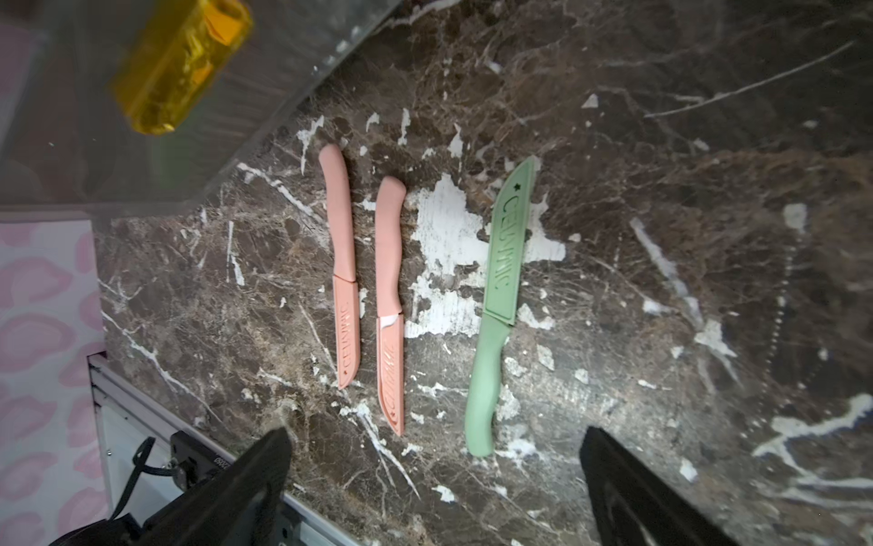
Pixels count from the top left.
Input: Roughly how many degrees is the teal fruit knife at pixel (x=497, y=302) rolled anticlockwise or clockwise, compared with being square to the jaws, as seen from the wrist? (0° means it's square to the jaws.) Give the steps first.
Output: Ends: upper (x=520, y=156); lower (x=473, y=455)
Axis, lower to upper (right, down, forward): [0.12, -0.98, -0.19]
Fingers: [0.00, -0.44, 0.90]
Result: Clockwise by 7°
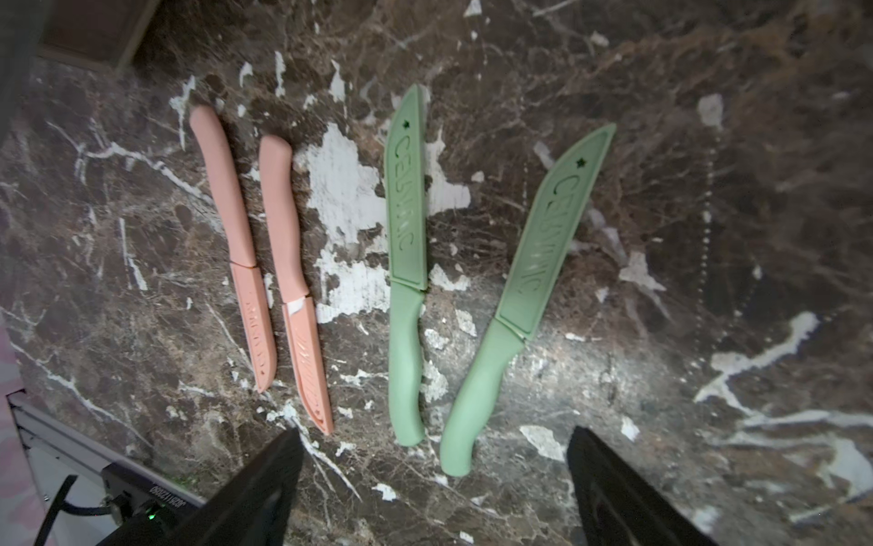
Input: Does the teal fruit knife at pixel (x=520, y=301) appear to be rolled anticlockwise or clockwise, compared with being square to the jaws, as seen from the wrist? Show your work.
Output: Ends: upper (x=599, y=120); lower (x=445, y=473)
Axis, lower to upper (right, down, forward): [0.33, -0.90, -0.30]
Fingers: [0.00, -0.44, 0.90]
Result: Clockwise
